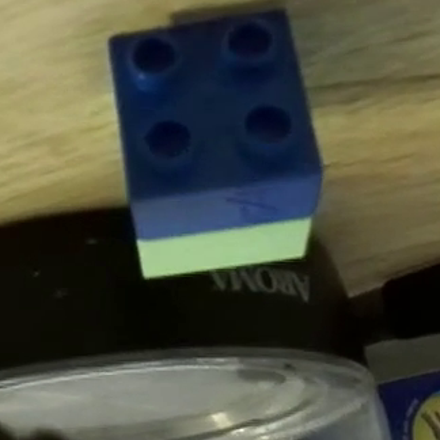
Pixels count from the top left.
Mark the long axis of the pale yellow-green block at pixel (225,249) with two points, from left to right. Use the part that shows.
(139,261) and (313,237)
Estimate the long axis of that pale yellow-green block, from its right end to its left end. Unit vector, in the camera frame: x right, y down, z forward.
[-0.99, 0.14, -0.08]
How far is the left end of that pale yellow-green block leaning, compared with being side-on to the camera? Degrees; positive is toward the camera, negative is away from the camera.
5
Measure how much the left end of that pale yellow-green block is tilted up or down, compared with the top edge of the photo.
8 degrees down
